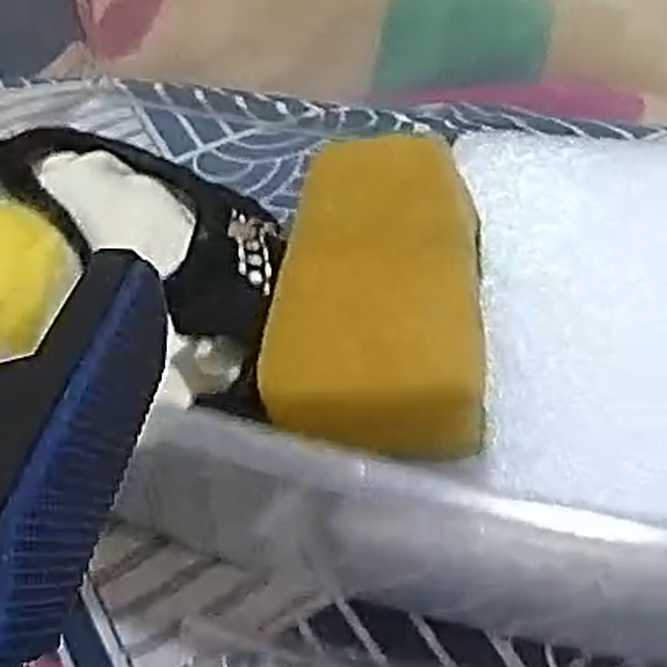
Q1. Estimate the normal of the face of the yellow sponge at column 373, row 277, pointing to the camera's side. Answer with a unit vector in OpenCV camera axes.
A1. [-0.26, -0.59, -0.77]

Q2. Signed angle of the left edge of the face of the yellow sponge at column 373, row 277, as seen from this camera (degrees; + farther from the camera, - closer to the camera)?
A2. 17

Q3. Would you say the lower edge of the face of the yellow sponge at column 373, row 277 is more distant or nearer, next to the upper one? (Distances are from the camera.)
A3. nearer

